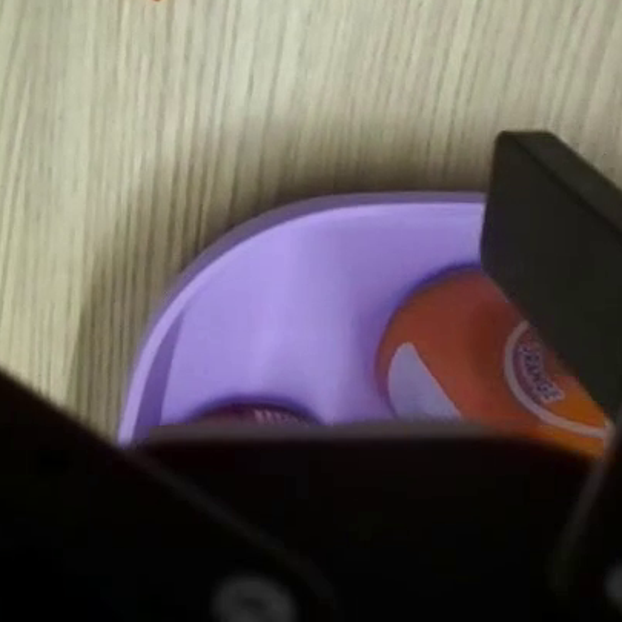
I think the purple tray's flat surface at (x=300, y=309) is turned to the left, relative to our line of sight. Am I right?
no
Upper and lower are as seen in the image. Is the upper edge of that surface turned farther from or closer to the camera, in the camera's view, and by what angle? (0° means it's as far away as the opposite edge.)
34° closer to the camera
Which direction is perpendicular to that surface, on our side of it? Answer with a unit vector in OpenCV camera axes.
(0.30, 0.54, -0.79)
